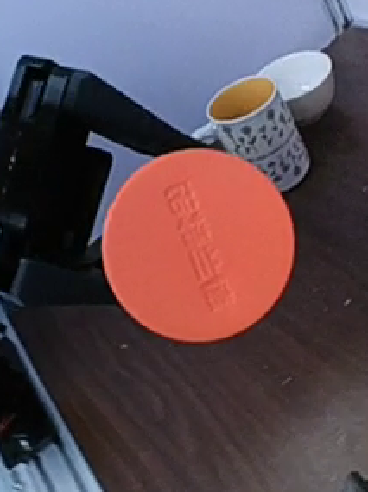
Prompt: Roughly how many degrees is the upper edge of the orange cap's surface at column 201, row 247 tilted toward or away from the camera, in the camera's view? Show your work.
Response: Normal (right, down, forward): x=0.10, y=0.10, z=-0.99
Result: 6° toward

